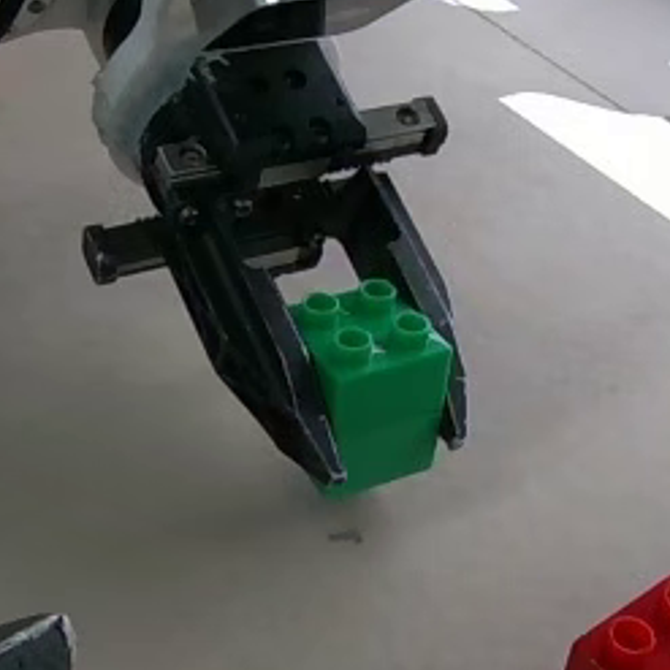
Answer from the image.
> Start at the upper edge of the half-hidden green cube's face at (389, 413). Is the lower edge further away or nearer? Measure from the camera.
Further away
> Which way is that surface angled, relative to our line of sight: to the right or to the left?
Right
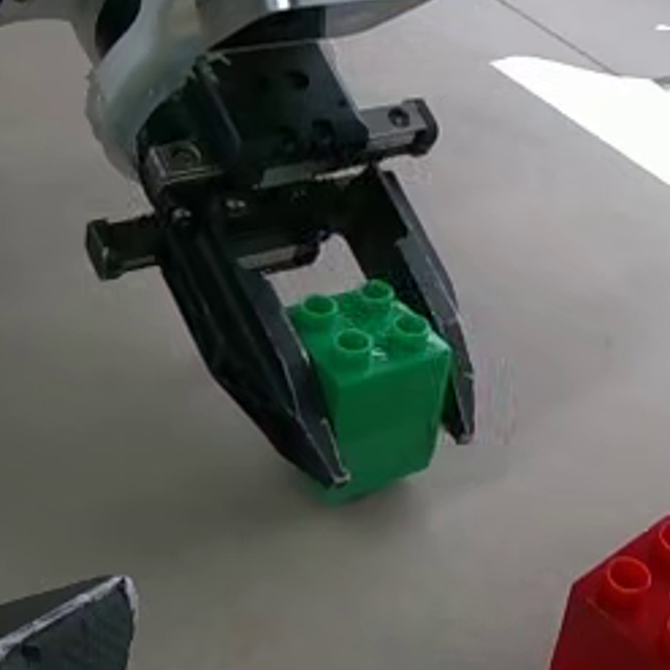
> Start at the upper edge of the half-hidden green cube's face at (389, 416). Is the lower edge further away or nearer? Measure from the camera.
Further away
